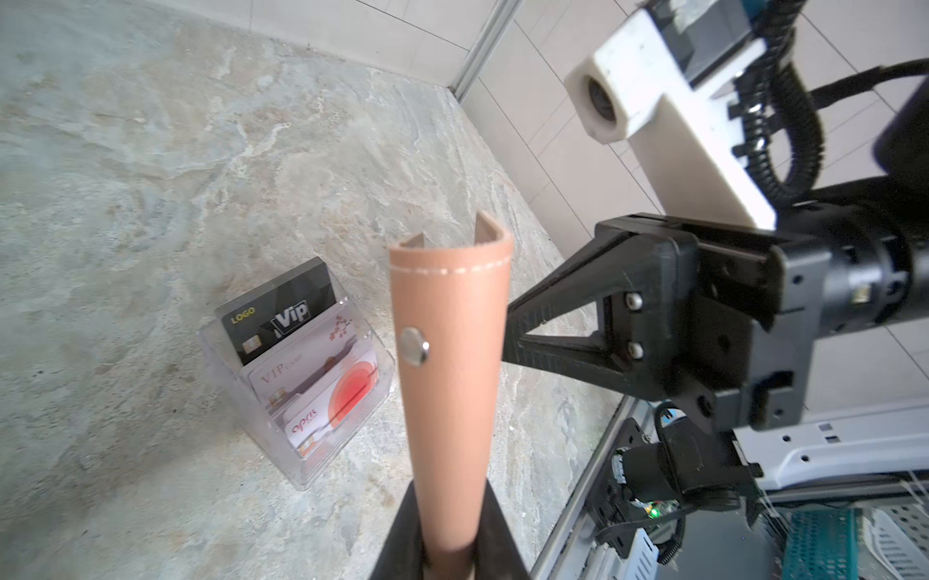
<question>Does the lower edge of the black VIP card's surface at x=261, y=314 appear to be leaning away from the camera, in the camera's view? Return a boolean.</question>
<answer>True</answer>
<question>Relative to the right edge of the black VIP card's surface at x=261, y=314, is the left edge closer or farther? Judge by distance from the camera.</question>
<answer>Closer</answer>
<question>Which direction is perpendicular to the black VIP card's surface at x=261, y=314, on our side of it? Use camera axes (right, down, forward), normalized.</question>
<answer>[0.83, 0.18, -0.53]</answer>
